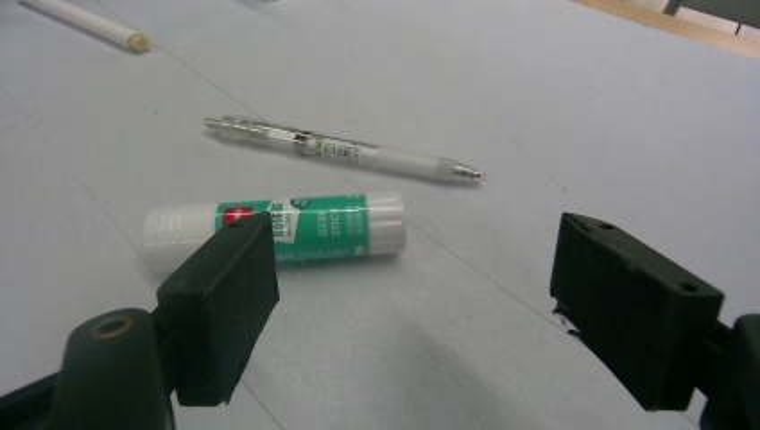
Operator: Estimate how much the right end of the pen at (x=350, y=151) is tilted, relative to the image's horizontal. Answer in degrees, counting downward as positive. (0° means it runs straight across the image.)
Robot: 11
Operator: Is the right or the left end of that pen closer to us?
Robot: the right end
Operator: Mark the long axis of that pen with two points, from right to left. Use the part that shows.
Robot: (x=484, y=178) and (x=206, y=122)
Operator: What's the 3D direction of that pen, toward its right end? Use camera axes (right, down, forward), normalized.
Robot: (0.97, 0.21, -0.11)
